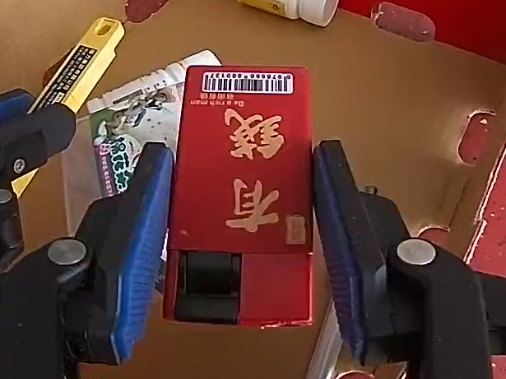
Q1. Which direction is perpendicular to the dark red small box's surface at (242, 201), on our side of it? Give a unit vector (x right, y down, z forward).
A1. (0.01, -0.34, -0.94)

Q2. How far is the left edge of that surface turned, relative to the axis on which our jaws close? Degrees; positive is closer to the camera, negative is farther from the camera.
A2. -1

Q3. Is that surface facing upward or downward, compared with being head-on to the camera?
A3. Up.

